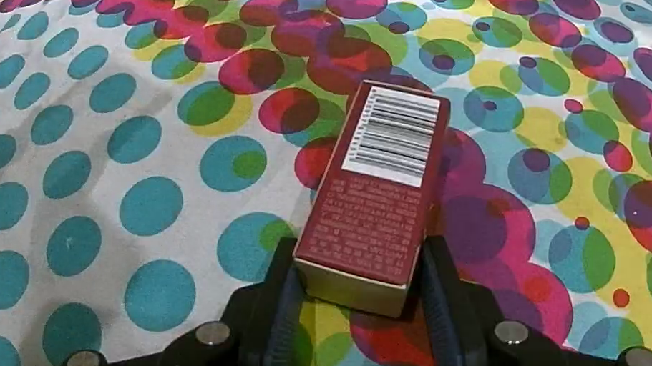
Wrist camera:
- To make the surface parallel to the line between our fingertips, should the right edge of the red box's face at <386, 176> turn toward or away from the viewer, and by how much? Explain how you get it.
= Normal (right, down, forward): (-0.05, -0.49, -0.87)
Line between the fingertips: (1.00, 0.01, -0.07)
Result: Turn it 1° toward the viewer.
